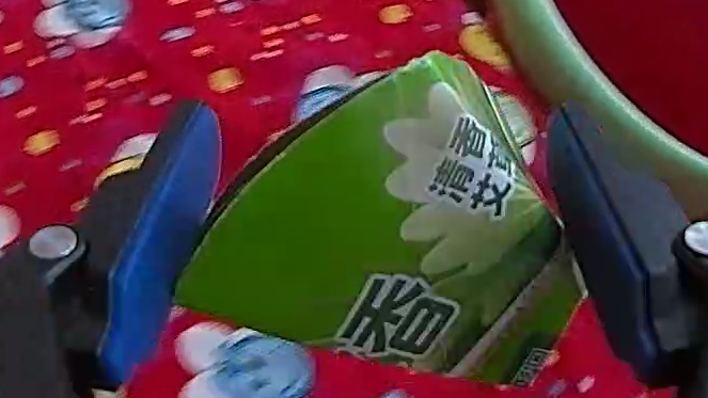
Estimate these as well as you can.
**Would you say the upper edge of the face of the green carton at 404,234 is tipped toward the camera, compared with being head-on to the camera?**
yes

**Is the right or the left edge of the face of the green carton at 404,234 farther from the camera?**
right

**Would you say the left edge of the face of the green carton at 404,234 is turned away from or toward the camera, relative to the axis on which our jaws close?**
toward

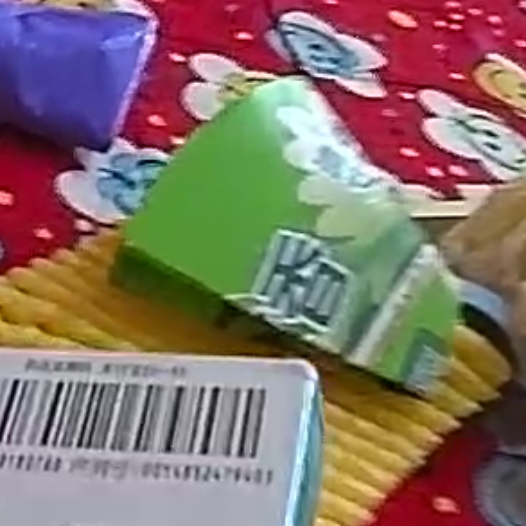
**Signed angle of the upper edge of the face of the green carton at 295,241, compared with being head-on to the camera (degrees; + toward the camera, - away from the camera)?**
-16

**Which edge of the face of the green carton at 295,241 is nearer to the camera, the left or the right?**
left

